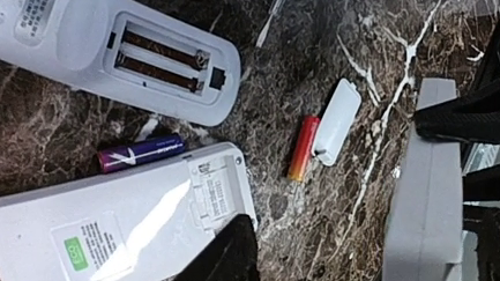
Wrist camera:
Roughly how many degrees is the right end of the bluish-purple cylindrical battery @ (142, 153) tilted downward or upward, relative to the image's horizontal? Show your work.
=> Ends: right (184, 142); left (100, 163)
Result: upward by 14°
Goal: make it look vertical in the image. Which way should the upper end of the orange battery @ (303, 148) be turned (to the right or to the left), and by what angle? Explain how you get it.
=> Ends: upper (313, 115); lower (294, 180)
Result: turn it to the left by 16°
